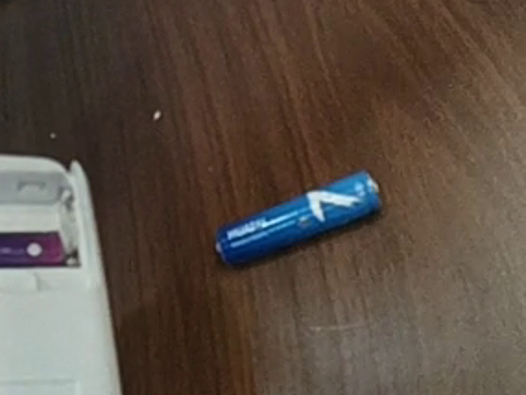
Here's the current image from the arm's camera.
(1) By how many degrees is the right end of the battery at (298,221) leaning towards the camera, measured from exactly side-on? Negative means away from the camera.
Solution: 7
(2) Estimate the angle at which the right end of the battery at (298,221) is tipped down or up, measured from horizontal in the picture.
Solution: up by 23 degrees
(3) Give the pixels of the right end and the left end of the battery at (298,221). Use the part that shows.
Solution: (378,187) and (218,254)
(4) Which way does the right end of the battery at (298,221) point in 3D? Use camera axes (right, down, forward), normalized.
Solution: [0.91, -0.37, -0.16]
